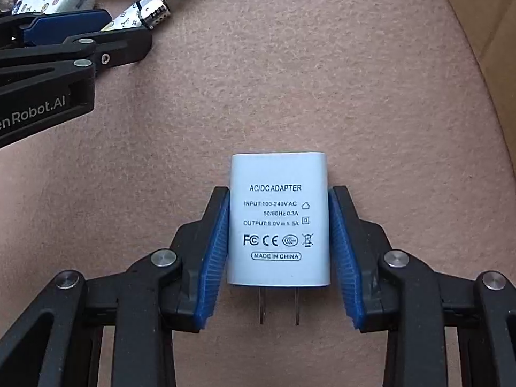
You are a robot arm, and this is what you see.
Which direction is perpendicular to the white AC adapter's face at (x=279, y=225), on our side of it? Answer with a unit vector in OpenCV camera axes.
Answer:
(-0.20, -0.15, -0.97)
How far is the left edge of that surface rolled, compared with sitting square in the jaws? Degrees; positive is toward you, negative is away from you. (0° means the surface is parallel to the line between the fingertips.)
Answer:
-8
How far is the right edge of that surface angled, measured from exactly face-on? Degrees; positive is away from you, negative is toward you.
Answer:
-8
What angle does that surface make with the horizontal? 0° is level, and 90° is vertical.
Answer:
4°
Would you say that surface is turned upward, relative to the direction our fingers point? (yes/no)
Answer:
yes
